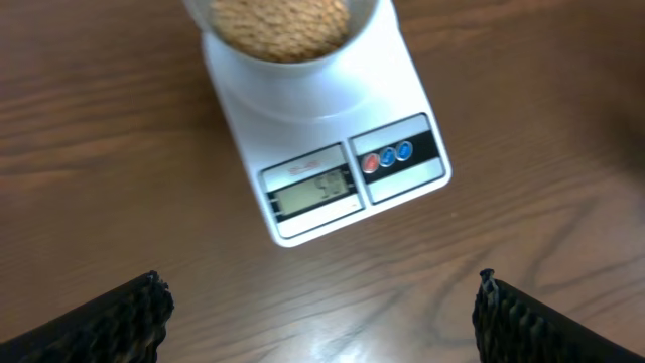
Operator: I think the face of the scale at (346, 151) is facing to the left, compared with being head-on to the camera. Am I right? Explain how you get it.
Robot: Normal (right, down, forward): x=0.14, y=0.00, z=-0.99
Result: No
